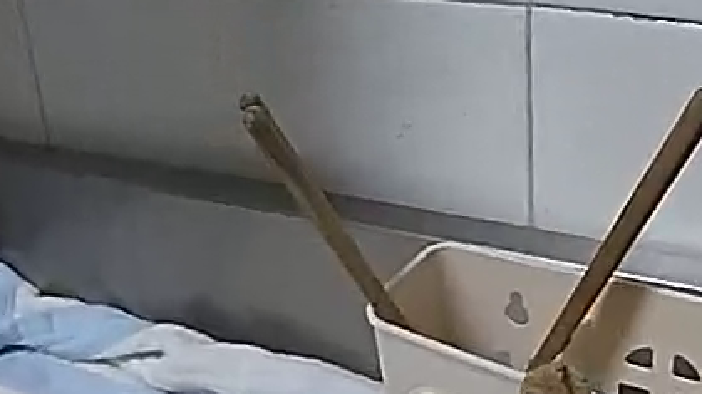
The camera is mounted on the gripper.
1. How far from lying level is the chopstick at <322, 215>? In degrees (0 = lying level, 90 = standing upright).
66 degrees
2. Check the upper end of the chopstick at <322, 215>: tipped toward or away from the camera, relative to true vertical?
toward
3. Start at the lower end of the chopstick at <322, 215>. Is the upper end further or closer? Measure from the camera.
closer
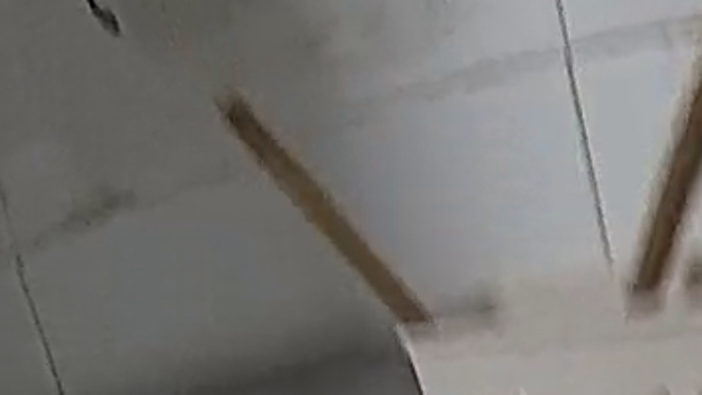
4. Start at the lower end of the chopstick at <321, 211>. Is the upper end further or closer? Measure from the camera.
closer
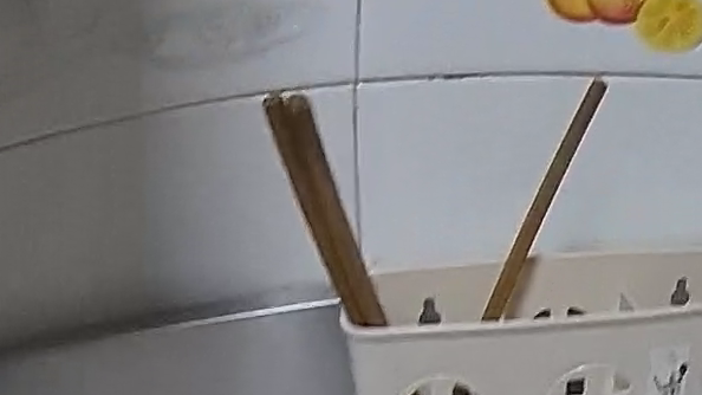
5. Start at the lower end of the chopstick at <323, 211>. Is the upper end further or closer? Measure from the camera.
closer
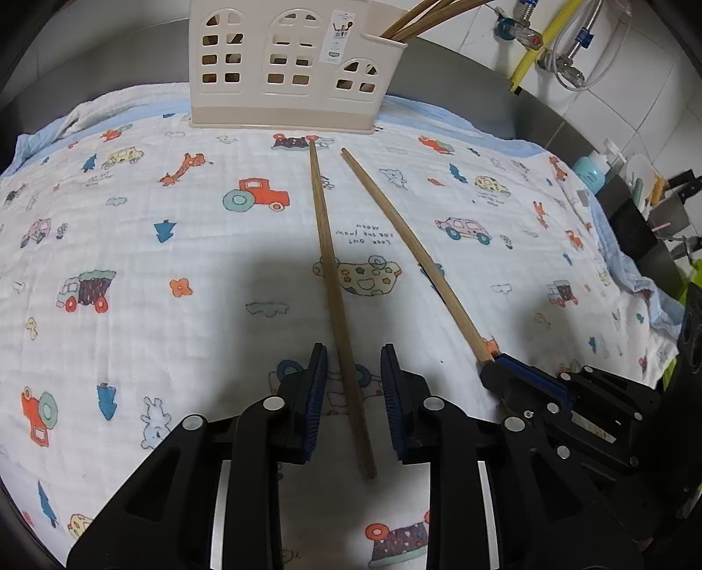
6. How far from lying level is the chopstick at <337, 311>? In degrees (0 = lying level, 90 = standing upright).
1 degree
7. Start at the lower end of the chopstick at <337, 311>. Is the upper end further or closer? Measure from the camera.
further
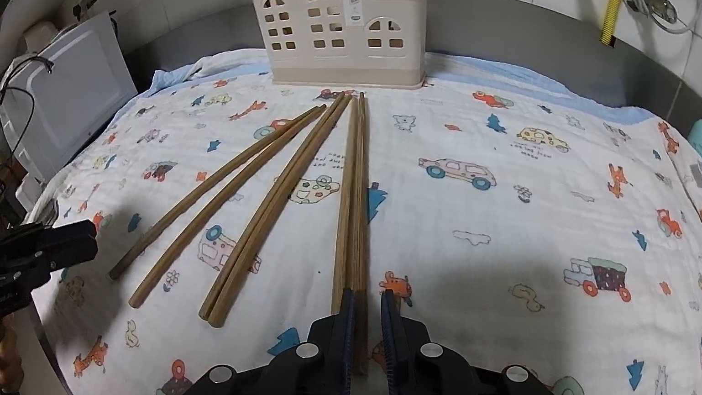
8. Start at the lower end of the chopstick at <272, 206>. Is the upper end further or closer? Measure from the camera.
further
